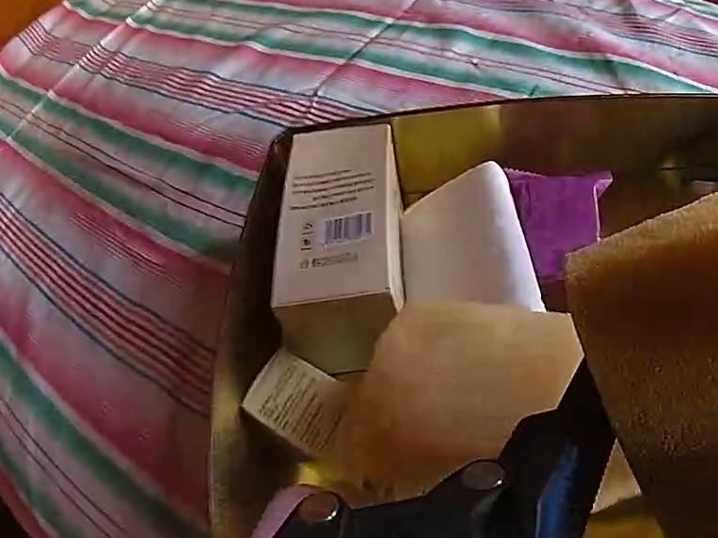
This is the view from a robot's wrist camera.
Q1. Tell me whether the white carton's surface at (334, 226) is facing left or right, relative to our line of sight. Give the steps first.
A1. Normal (right, down, forward): x=-0.25, y=-0.60, z=-0.76
Result: Left.

